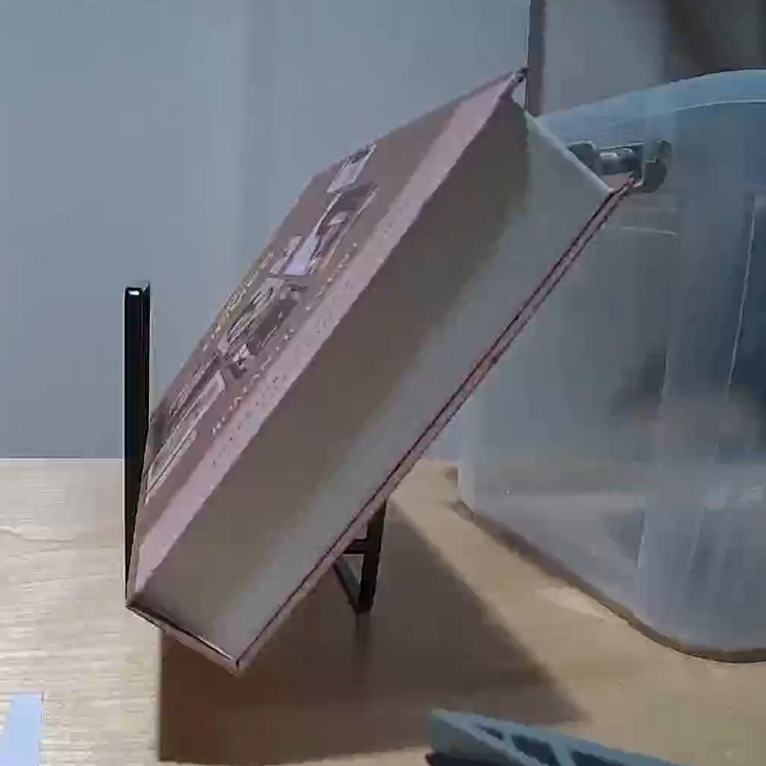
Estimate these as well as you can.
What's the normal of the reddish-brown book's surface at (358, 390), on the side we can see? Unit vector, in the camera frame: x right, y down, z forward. [0.24, 0.16, -0.96]
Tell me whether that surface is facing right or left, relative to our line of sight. Right.
